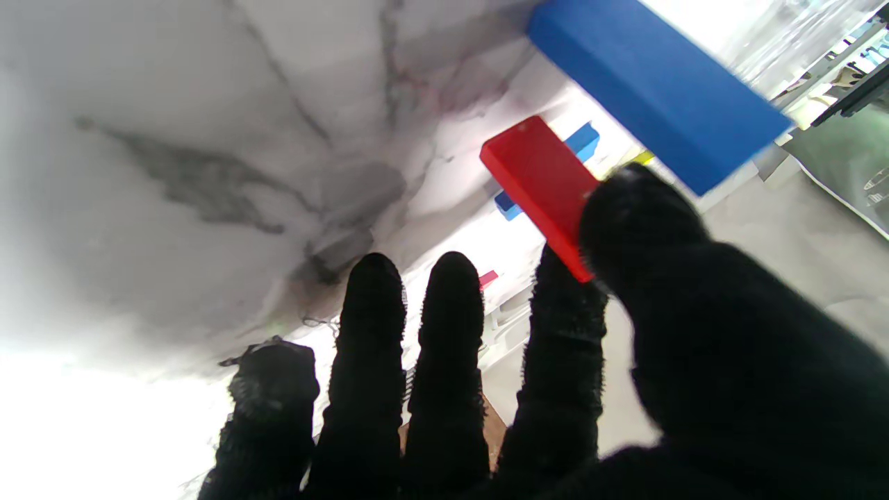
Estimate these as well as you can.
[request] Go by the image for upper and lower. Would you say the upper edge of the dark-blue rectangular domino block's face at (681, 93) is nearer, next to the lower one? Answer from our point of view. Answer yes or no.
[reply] No
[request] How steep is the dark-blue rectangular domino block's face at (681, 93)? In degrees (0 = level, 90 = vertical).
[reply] 87 degrees
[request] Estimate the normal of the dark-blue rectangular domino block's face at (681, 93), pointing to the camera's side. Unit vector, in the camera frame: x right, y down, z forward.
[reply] x=0.05, y=-0.30, z=-0.95
